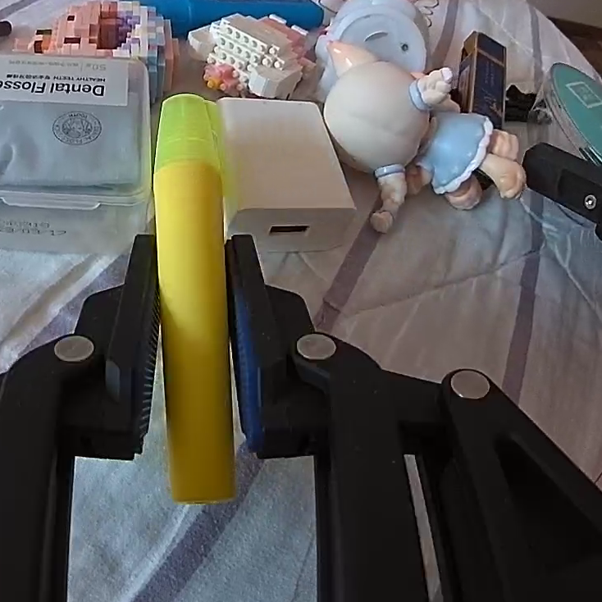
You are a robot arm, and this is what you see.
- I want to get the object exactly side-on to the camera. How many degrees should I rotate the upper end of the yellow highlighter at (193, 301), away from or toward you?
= Turn it 16° toward me
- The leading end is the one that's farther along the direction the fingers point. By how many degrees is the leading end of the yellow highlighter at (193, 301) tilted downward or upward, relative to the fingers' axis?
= 41° up
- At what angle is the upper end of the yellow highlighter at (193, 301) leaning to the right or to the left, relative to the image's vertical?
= 3° left
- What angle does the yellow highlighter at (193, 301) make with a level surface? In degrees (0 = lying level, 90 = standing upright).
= 13°
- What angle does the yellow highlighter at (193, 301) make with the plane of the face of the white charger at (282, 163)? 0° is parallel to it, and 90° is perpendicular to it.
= 14°
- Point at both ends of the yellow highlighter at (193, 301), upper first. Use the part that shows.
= (183, 95) and (202, 503)
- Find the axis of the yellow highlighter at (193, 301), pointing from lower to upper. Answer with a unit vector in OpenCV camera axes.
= [-0.13, -0.97, 0.21]
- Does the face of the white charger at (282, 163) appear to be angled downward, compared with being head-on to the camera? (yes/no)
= No
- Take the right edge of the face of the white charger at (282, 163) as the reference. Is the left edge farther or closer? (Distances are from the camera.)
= Closer
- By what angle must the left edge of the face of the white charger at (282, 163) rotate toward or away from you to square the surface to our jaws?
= Turn it 7° away from me
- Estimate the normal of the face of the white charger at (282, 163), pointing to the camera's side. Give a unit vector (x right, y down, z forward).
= [0.30, -0.47, -0.83]
